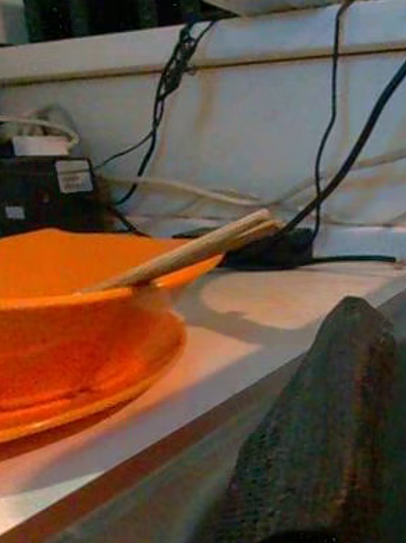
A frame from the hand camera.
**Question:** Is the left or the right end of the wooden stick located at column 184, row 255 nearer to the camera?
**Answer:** Right.

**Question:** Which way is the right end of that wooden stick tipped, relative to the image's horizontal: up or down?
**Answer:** Up.

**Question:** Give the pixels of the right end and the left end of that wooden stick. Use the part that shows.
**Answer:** column 274, row 217 and column 84, row 297

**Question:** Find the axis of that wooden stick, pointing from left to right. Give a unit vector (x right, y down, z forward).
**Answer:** (0.88, -0.40, -0.25)

